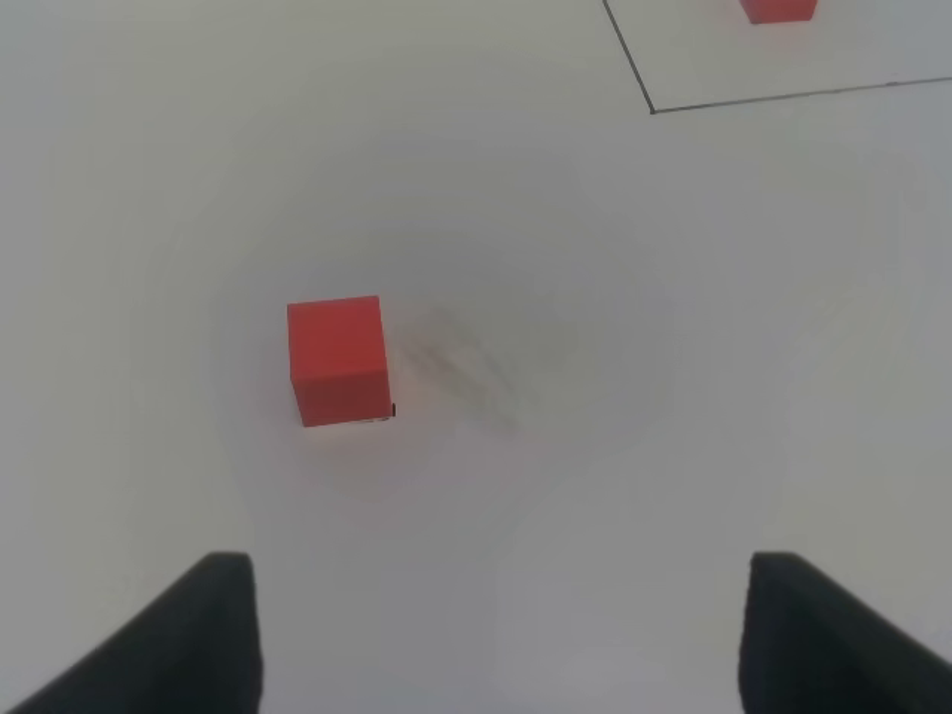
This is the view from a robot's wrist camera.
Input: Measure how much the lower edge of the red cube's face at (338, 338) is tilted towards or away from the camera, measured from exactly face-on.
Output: towards the camera by 36 degrees
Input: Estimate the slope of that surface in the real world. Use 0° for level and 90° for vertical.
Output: 1 degree
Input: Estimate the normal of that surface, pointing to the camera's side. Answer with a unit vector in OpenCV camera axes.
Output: x=0.02, y=-0.57, z=-0.82
